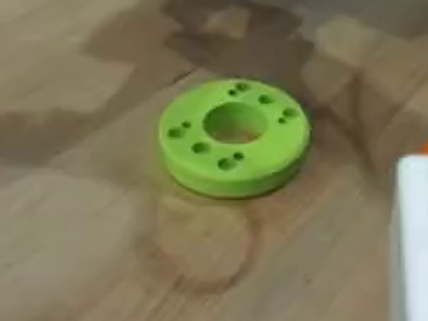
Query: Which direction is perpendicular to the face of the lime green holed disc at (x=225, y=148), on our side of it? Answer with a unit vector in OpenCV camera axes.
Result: [-0.02, -0.70, -0.72]
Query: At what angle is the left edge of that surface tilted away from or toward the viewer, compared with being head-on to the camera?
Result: Away by 1°.
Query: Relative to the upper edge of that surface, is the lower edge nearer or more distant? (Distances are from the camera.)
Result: Nearer.
